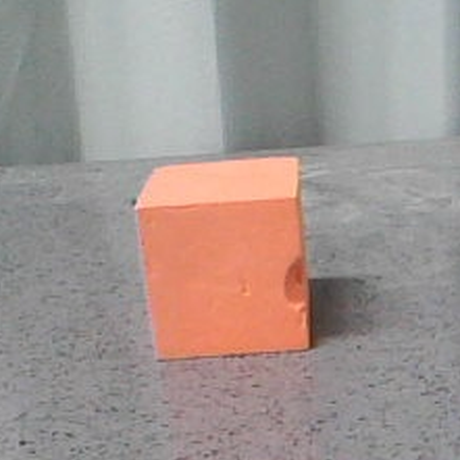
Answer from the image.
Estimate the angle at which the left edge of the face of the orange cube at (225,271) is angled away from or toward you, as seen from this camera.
Away from me by 8 degrees

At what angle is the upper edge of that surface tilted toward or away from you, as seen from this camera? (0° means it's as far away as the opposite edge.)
Toward me by 19 degrees

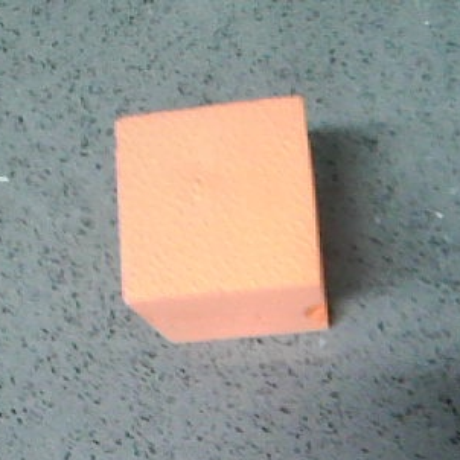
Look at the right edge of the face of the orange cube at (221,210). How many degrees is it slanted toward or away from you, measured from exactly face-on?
Toward me by 12 degrees

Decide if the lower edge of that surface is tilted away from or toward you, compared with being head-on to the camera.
Toward me

